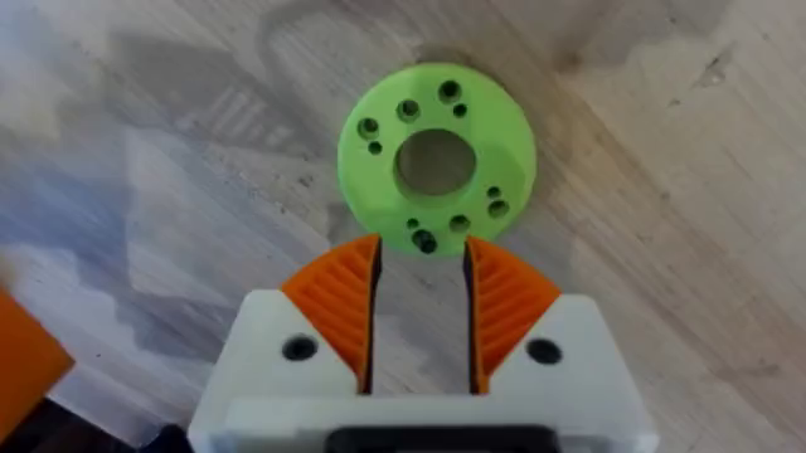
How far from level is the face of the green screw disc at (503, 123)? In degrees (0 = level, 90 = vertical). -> 1°
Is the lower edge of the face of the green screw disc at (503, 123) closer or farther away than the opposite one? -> farther away
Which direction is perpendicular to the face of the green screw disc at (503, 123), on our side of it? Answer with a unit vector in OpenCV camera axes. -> (-0.05, 0.44, -0.90)
